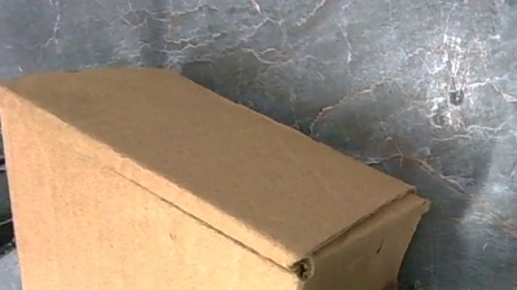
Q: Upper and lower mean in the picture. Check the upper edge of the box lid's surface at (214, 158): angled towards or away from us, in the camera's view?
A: Away from us.
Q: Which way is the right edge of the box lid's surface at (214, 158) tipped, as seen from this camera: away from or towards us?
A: Away from us.
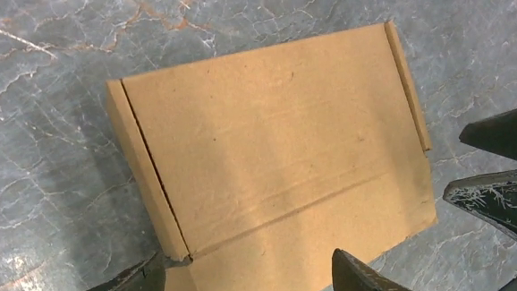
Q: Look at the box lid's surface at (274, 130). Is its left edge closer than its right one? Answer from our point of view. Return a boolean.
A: True
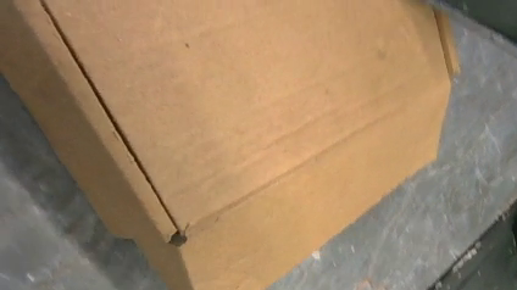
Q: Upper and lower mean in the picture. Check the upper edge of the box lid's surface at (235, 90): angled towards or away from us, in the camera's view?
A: Away from us.
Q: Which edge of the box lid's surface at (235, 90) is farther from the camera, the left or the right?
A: The right edge.
